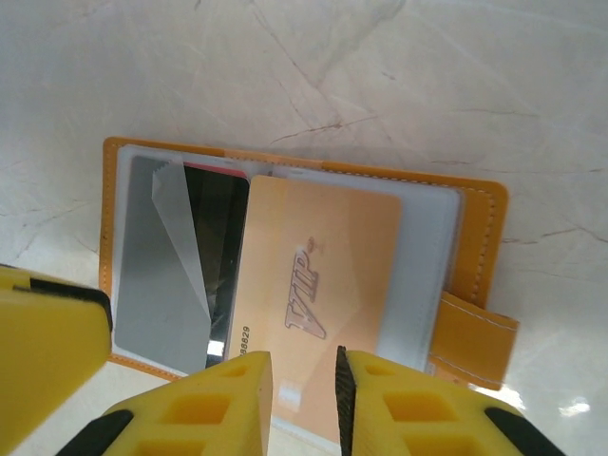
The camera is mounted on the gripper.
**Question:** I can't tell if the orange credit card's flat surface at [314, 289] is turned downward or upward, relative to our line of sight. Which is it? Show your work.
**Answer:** Normal (right, down, forward): x=-0.39, y=0.08, z=-0.92
Result: Down

